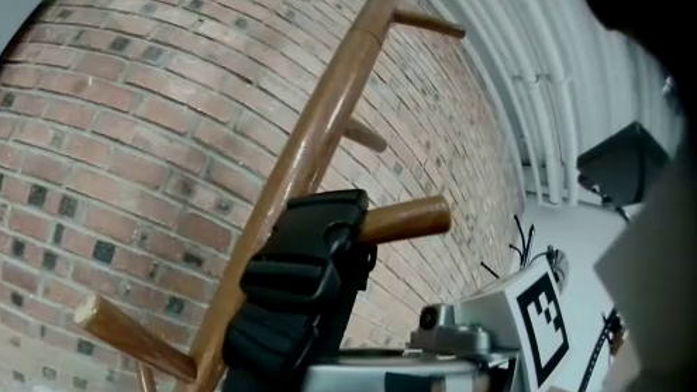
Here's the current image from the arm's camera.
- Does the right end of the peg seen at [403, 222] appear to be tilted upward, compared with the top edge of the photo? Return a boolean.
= true
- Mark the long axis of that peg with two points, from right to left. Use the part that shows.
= [451, 213] and [357, 232]
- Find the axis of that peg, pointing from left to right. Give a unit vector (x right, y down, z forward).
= (0.95, -0.28, -0.15)
